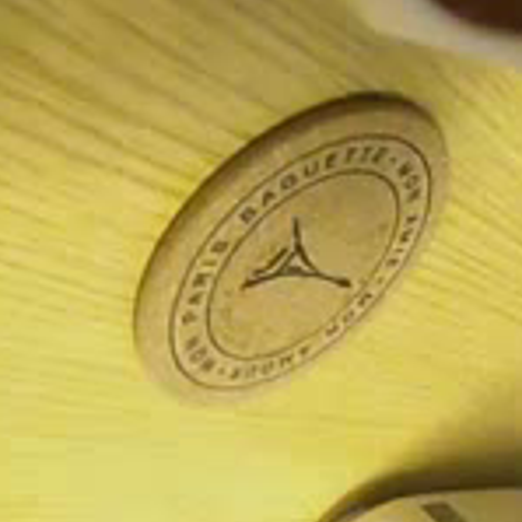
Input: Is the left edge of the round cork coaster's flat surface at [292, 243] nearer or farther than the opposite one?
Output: Nearer.
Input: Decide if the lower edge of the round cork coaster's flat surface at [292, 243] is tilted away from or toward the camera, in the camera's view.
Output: Away from the camera.
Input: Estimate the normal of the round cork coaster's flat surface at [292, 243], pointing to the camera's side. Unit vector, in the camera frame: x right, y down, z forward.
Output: [0.61, 0.53, -0.59]
